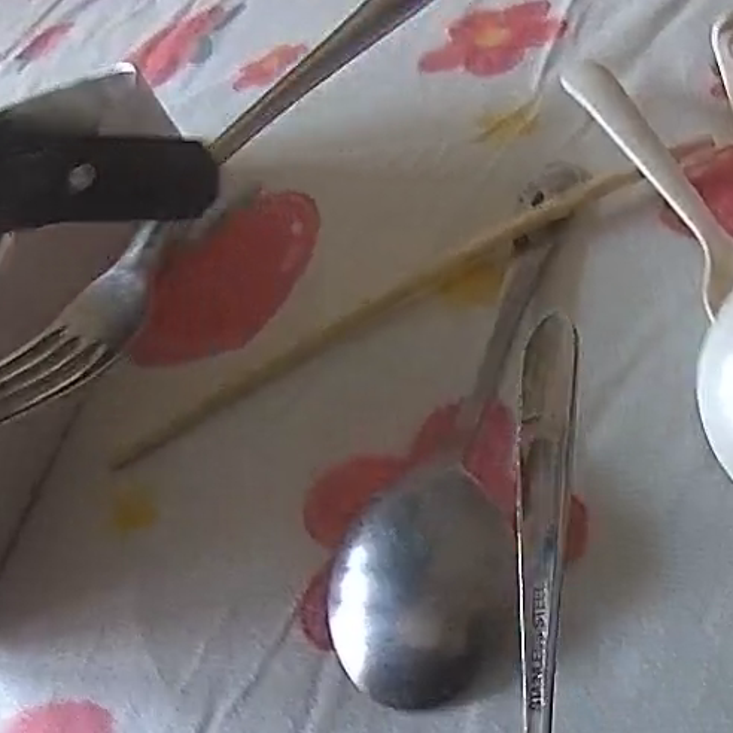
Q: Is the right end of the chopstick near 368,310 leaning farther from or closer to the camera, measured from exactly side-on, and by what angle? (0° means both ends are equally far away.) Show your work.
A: Ends: right 637,168; left 110,471
Axis, left to right (right, down, forward): (0.86, -0.49, -0.11)
Result: 5 degrees closer
